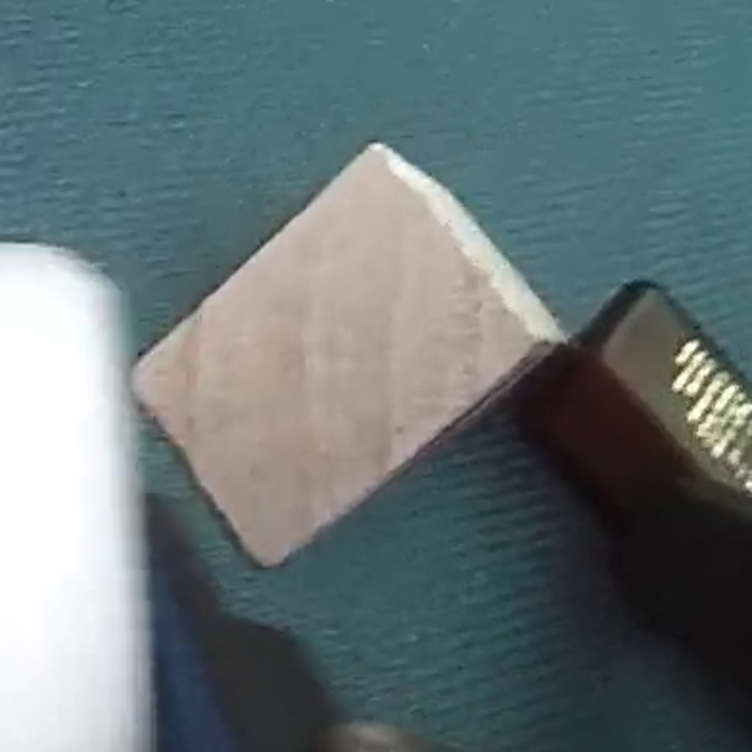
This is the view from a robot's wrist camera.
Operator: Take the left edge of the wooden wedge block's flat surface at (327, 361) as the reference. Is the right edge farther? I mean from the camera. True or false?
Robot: False
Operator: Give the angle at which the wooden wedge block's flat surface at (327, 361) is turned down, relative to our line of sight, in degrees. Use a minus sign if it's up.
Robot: -6
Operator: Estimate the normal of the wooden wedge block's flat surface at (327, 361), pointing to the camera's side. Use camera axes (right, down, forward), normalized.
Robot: (-0.30, -0.09, -0.95)
